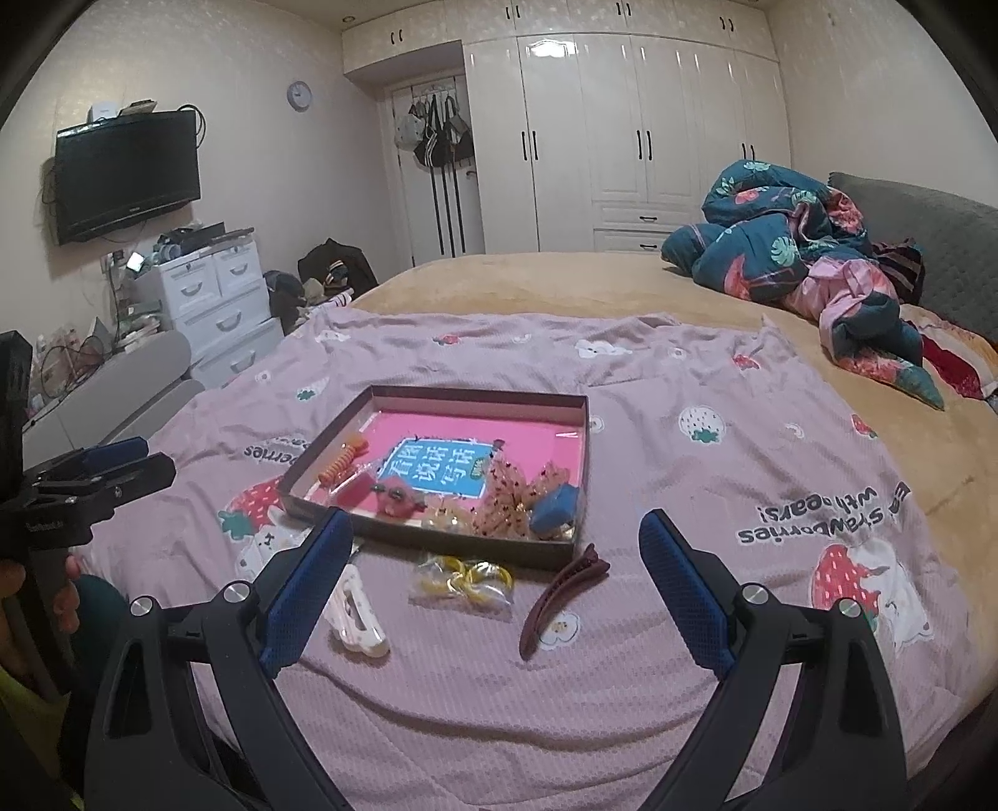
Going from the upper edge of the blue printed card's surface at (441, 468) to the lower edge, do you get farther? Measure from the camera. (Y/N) N
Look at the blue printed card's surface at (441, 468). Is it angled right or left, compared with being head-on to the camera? left
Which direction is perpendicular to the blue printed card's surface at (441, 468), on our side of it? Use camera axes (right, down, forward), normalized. (-0.09, -0.82, -0.57)
